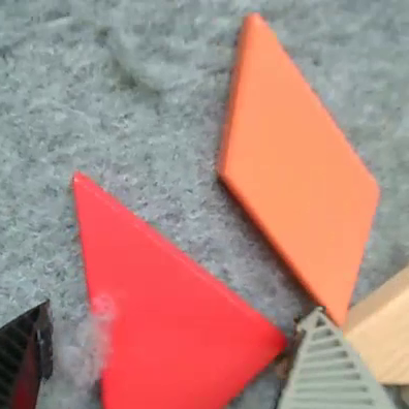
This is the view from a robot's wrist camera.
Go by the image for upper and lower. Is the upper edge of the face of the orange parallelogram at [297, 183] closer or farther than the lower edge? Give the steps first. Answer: Normal (right, down, forward): (0.19, 0.18, -0.97)
Result: Closer.
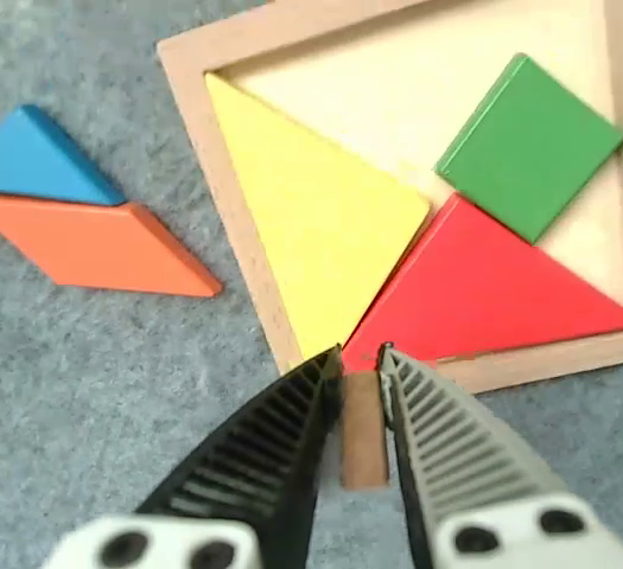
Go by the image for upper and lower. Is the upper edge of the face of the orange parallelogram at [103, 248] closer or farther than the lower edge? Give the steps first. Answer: Normal (right, down, forward): (-0.16, 0.41, -0.90)
Result: Closer.
